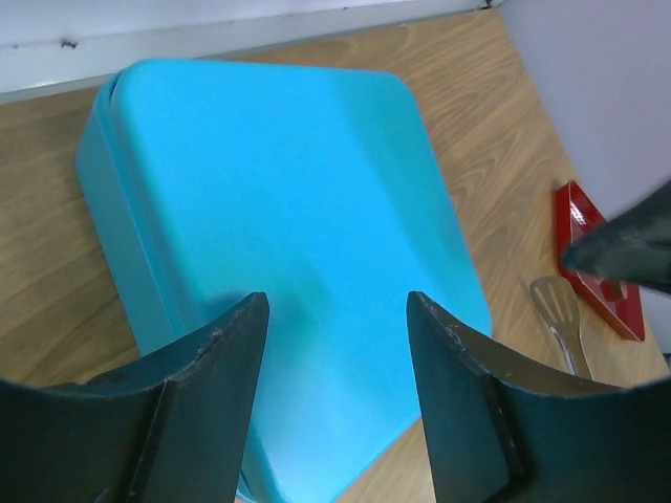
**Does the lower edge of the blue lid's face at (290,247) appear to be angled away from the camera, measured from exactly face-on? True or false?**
false

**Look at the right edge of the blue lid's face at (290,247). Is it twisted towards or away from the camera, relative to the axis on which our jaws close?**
away

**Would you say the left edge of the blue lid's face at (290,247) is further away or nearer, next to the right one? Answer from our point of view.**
nearer

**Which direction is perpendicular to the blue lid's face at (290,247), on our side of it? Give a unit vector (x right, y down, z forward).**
(0.61, -0.25, -0.75)

